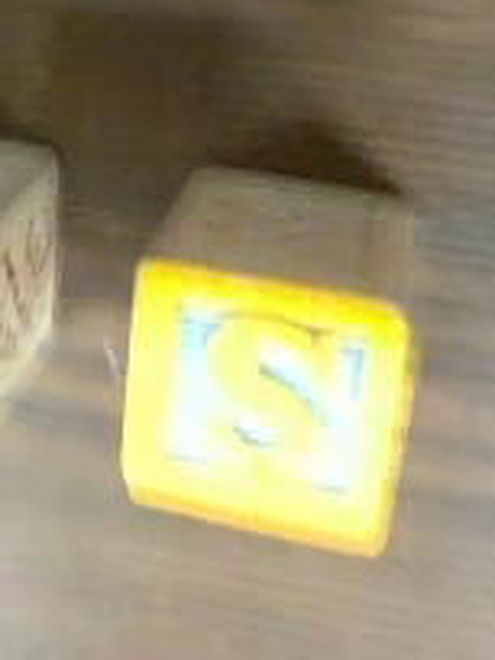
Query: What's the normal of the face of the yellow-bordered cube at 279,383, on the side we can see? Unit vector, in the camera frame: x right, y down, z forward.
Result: (-0.20, 0.46, -0.86)
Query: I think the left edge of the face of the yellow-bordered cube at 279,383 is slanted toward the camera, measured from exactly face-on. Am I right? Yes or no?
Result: no
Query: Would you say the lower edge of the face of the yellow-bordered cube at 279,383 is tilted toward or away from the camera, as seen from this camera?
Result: away
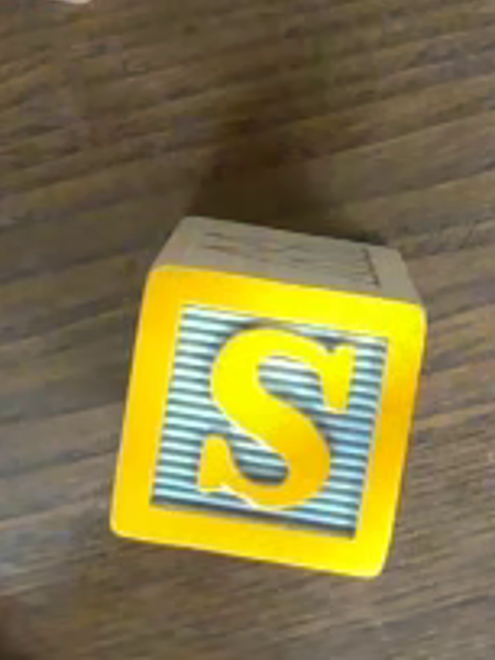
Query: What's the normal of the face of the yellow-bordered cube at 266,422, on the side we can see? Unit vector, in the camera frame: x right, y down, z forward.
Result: (-0.06, 0.27, -0.96)
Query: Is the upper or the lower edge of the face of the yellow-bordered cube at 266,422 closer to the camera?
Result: upper
